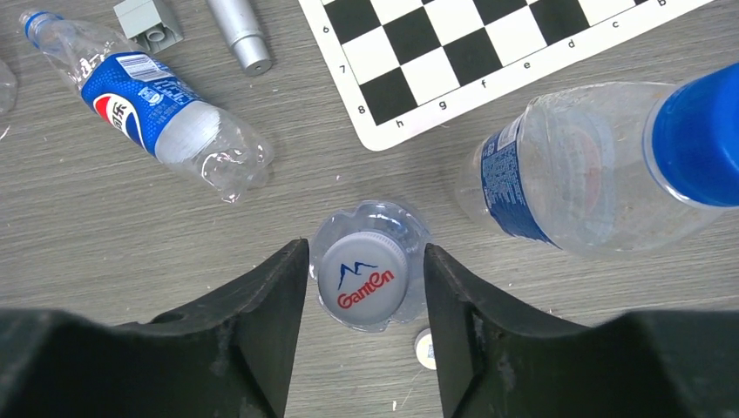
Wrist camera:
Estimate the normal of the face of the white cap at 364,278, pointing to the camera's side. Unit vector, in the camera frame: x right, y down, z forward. (0.02, 0.05, -1.00)
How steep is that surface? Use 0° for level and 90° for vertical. 6°
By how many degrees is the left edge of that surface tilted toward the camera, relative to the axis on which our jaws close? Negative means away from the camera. 1
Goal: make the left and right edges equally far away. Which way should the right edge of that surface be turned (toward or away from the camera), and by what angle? 0°
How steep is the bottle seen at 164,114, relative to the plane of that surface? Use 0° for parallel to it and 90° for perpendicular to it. 11°
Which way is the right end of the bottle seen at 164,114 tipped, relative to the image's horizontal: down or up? down
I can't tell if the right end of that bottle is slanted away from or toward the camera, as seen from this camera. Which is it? toward
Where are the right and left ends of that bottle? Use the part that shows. 263,186 and 23,13
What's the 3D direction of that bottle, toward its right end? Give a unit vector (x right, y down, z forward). (0.81, 0.56, -0.15)
